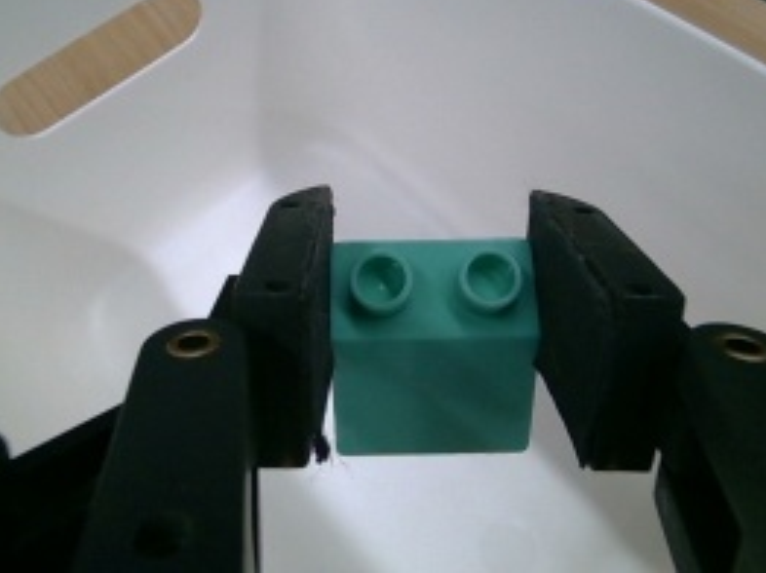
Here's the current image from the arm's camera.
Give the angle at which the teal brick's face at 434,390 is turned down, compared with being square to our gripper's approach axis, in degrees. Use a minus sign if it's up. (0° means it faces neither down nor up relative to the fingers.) 10
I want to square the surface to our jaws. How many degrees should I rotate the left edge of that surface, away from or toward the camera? Turn it toward the camera by 2°
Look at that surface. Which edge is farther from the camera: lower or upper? Lower
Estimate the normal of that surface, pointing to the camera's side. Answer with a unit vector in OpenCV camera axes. (-0.03, 0.56, -0.83)
